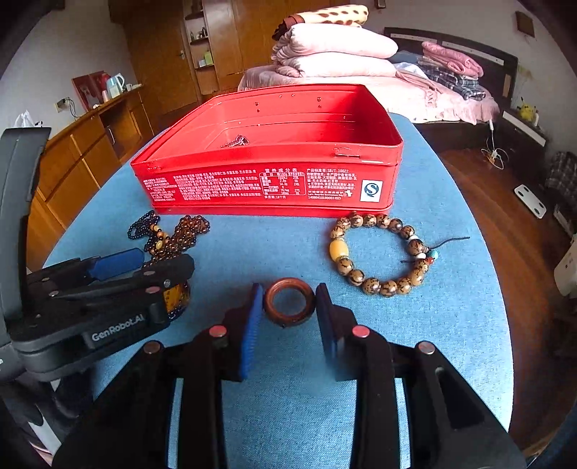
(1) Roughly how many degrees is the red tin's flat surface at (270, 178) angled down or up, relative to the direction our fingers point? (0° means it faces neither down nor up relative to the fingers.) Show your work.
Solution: Normal (right, down, forward): (-0.16, 0.75, -0.64)
Fingers: (0.00, -0.25, 0.97)
Result: Down by 35 degrees.
